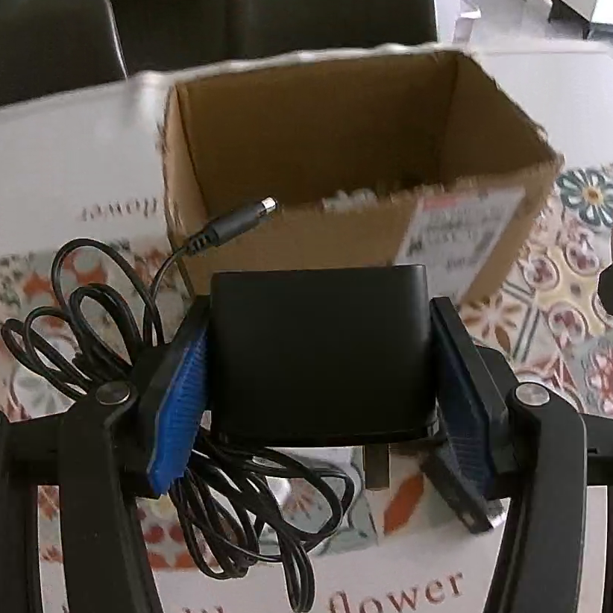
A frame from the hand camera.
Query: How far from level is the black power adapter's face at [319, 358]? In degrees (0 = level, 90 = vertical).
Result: 26°
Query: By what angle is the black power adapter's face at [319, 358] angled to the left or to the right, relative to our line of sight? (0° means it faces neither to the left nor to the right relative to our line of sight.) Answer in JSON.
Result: {"direction": "left", "degrees": 2}
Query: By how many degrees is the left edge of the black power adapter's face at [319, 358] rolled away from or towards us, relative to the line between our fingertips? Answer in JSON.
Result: {"direction": "away", "degrees": 2}
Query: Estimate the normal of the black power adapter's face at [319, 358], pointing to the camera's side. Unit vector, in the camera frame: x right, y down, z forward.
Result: x=-0.06, y=-0.07, z=-1.00
